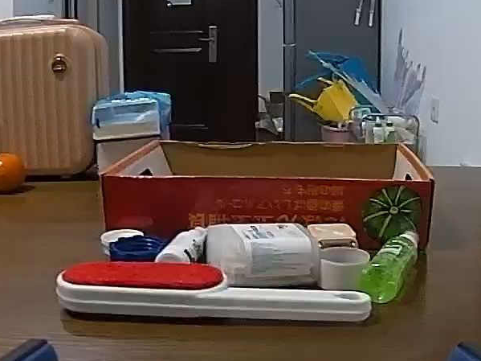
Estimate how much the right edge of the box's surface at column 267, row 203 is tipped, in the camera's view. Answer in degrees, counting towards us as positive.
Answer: 5
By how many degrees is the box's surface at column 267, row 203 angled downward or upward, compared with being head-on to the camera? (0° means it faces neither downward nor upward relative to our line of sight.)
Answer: 15 degrees down
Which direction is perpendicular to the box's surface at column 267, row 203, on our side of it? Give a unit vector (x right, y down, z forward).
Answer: x=-0.12, y=0.22, z=-0.97
